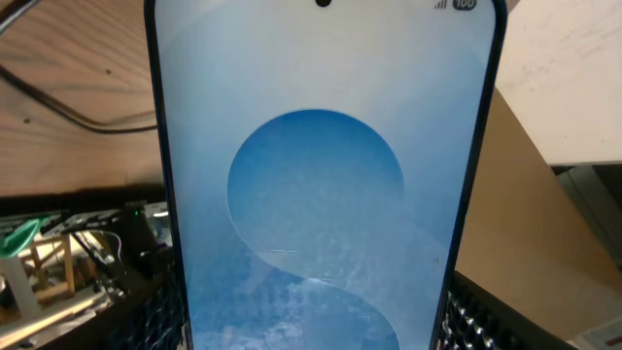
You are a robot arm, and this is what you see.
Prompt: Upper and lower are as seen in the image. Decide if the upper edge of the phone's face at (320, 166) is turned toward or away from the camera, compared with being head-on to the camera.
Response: Toward

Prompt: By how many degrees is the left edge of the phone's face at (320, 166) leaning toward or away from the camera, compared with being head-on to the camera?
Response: Away by 2°

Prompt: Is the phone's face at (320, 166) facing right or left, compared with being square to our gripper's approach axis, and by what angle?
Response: Left by 3°

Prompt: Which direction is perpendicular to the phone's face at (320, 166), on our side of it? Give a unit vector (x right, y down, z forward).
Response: x=-0.06, y=0.33, z=-0.94

